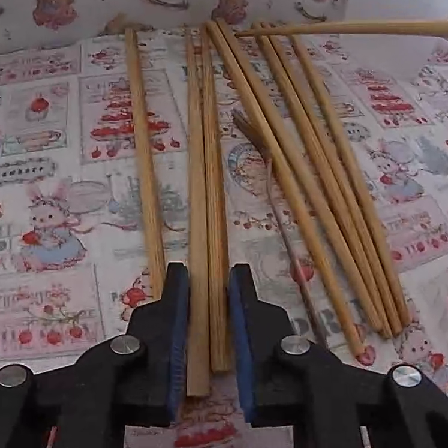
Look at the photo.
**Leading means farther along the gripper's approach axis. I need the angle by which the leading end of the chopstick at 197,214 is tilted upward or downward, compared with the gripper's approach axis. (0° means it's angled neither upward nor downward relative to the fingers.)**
33 deg upward

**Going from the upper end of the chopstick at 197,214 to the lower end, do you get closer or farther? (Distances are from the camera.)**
closer

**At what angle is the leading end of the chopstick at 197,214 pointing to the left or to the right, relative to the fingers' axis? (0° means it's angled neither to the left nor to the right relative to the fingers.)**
2 deg to the left

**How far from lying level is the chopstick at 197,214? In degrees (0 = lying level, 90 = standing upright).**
2 deg

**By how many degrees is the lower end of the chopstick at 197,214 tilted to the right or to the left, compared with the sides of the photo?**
1 deg to the right

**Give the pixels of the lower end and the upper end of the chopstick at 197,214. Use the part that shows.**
202,396 and 193,30

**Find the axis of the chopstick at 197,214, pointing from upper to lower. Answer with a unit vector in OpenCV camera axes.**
[0.06, 0.82, -0.57]

